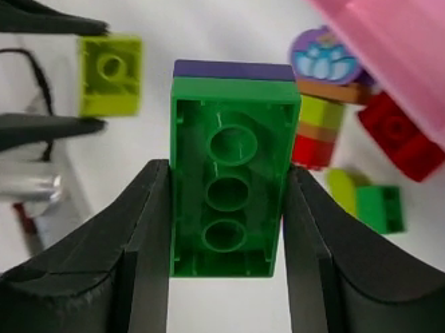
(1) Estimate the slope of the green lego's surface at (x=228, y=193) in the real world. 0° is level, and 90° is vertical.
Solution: 55 deg.
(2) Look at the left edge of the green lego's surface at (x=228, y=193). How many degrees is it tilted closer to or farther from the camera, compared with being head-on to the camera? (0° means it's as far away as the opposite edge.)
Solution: 3 deg closer to the camera.
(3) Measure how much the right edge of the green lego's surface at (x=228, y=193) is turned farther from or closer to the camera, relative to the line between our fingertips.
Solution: 3 deg farther from the camera.
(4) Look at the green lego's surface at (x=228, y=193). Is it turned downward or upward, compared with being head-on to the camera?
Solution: Downward.
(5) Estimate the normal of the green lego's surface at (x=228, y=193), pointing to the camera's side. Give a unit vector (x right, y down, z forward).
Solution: [0.03, 0.51, -0.86]
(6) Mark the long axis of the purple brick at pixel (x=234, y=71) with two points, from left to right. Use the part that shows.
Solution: (x=173, y=68) and (x=294, y=73)
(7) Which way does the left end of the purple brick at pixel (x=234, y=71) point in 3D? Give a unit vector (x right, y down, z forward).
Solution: [-1.00, -0.03, -0.04]
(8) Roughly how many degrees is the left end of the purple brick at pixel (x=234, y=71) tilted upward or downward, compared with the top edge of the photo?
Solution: 2 deg upward.
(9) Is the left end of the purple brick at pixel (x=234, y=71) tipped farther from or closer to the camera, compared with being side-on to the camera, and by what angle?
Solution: 3 deg closer to the camera.
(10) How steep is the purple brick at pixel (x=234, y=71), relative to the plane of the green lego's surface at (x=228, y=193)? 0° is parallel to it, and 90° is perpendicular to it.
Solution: 1 deg.
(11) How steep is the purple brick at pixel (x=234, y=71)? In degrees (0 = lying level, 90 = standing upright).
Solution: 45 deg.
